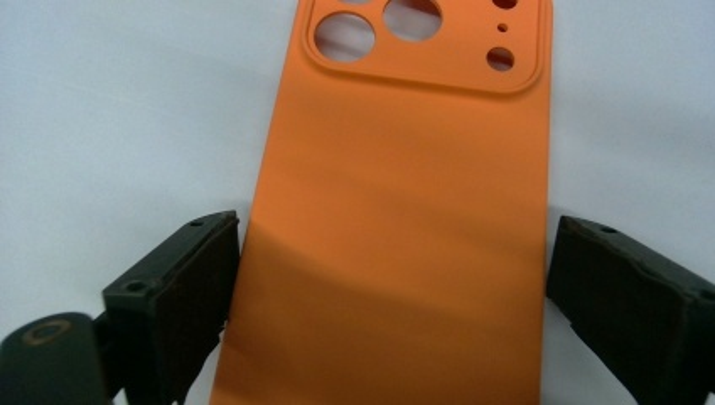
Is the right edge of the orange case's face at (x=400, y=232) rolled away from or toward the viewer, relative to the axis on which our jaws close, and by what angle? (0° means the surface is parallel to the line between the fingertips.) toward by 1°
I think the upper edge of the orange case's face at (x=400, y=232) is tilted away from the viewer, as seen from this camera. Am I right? yes
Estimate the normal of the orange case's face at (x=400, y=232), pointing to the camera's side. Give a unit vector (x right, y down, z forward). x=-0.01, y=-0.23, z=-0.97
